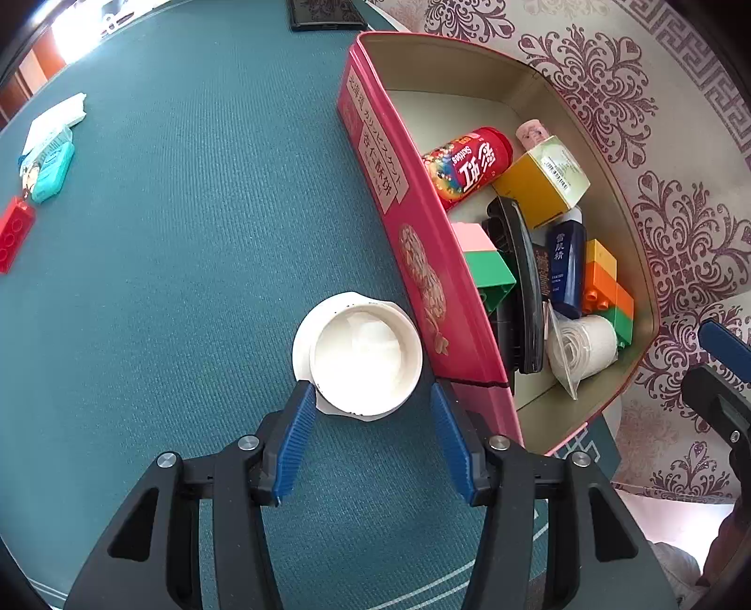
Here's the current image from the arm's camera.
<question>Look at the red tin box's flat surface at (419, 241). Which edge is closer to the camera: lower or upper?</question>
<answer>The upper edge.</answer>
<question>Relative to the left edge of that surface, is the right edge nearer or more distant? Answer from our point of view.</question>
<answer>Nearer.</answer>
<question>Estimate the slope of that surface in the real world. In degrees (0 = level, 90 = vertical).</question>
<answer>89°.</answer>
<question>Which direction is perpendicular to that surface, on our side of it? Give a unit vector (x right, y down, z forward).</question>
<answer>x=-0.93, y=0.28, z=-0.23</answer>
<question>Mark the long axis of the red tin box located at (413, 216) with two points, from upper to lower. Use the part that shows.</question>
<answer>(334, 45) and (472, 398)</answer>
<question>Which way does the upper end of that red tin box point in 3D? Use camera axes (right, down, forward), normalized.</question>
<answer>x=-0.31, y=-0.95, z=0.06</answer>
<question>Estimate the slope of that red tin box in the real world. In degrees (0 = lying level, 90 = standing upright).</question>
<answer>2°.</answer>
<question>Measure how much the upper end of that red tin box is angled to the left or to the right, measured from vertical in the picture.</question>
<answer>21° to the left.</answer>
